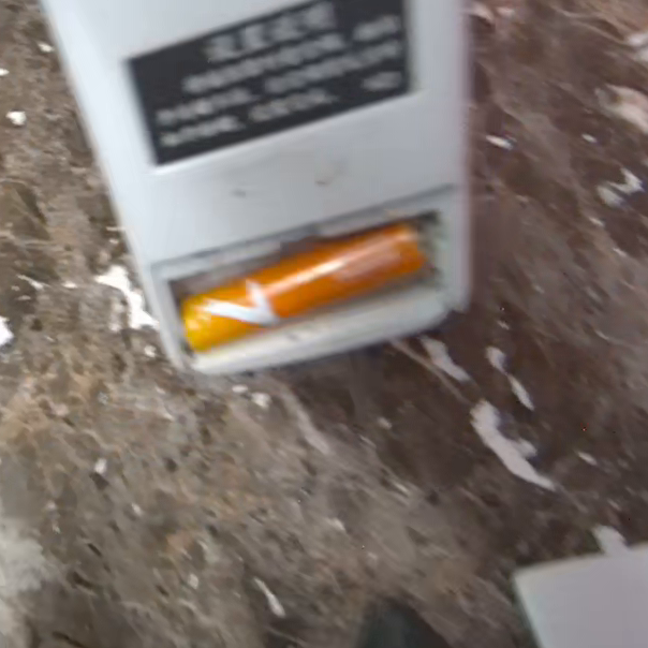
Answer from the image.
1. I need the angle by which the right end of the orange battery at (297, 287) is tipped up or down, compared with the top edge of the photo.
21° up
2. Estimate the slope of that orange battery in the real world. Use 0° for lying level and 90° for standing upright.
22°
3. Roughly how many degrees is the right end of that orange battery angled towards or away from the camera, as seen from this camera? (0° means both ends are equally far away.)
1° towards the camera
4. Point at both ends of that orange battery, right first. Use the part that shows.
(421, 239) and (182, 331)
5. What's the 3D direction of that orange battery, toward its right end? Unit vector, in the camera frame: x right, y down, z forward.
(0.94, -0.35, -0.01)
